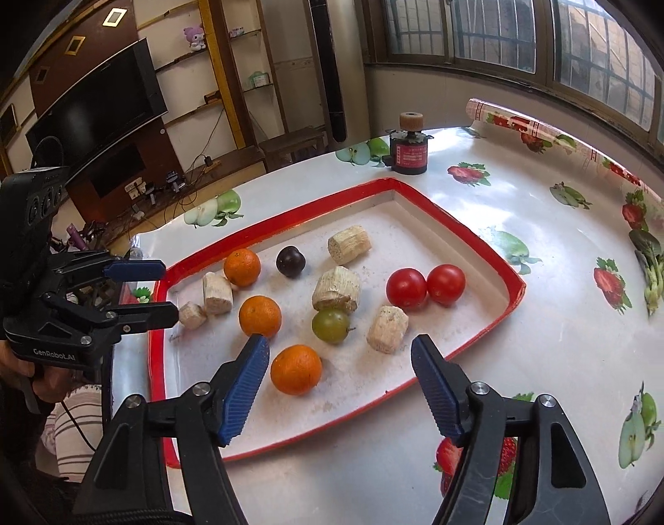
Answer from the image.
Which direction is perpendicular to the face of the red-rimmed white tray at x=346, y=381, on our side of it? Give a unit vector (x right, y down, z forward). [-0.16, -0.68, -0.71]
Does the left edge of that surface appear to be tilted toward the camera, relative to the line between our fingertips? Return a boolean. false
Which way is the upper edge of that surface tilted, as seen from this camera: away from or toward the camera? away from the camera
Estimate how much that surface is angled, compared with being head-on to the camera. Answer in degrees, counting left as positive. 7
